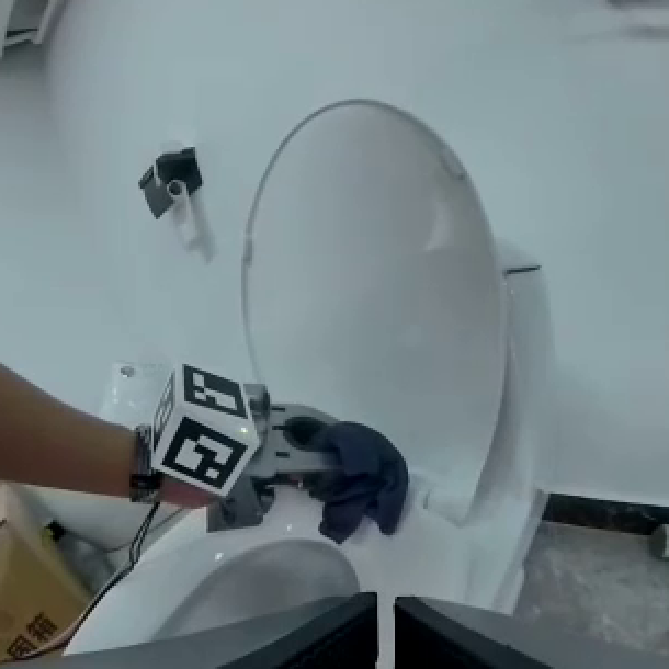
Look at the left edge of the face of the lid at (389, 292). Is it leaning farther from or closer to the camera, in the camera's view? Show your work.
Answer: Normal (right, down, forward): [-0.66, 0.11, -0.74]
Result: farther
